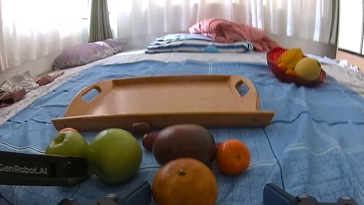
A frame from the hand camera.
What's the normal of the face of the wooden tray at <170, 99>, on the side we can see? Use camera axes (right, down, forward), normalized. (-0.05, -0.93, -0.36)
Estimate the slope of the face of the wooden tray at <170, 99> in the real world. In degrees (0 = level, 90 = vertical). 1°.
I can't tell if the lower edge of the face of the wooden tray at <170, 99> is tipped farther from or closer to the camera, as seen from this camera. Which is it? Closer.
